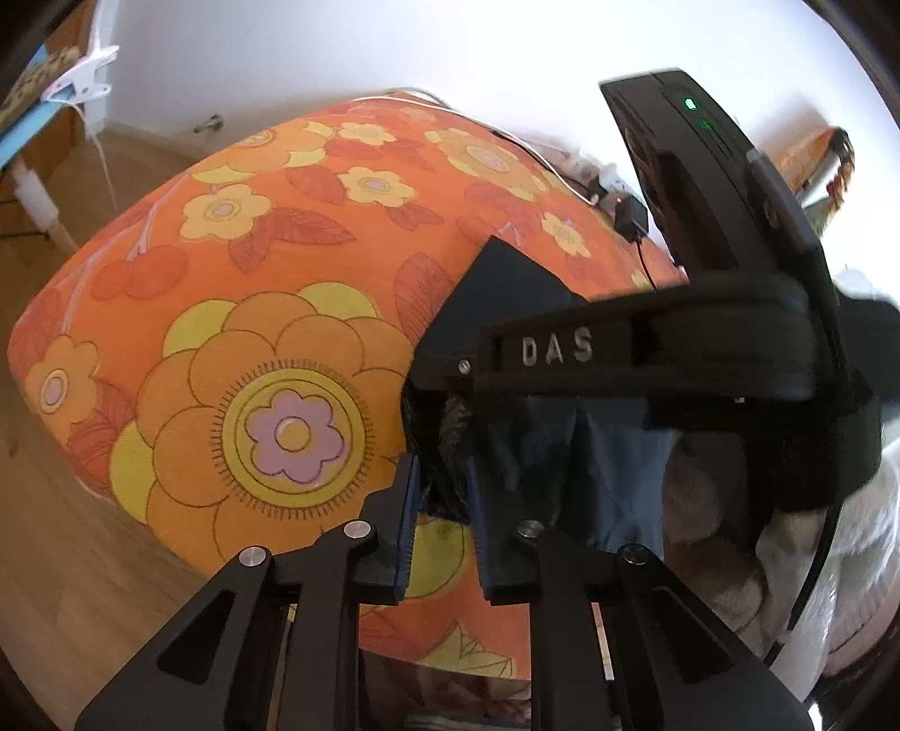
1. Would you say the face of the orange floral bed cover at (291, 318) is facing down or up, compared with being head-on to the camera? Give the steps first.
Normal (right, down, forward): [0.39, -0.50, -0.77]
Result: Up
